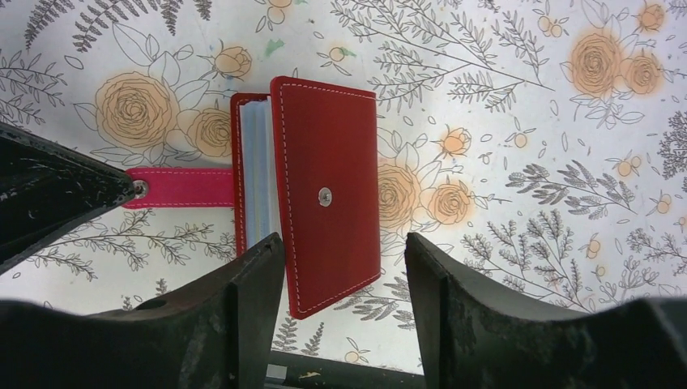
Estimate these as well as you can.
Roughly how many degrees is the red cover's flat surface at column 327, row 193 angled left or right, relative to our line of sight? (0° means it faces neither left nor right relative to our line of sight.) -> right by 42 degrees
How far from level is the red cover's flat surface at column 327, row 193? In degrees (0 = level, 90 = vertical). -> 34 degrees
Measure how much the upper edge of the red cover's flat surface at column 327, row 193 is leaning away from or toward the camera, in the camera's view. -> 0 degrees
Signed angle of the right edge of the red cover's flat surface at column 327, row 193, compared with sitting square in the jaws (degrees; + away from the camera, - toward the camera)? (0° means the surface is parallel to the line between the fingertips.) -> 46
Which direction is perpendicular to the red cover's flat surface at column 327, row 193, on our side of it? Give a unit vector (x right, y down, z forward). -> (0.70, 0.00, -0.71)
